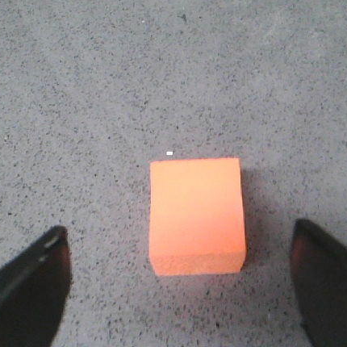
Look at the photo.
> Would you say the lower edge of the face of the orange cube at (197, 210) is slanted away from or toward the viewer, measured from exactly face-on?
Toward the viewer
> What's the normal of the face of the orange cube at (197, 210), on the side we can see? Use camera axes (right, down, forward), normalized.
x=-0.05, y=-0.41, z=-0.91
